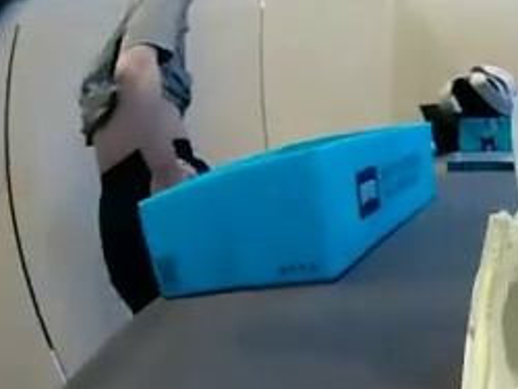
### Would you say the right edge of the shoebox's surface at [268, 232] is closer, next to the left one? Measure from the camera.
Yep

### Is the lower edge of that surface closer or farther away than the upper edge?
Farther away

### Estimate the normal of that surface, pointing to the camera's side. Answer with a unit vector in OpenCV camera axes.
[-0.59, 0.25, -0.77]

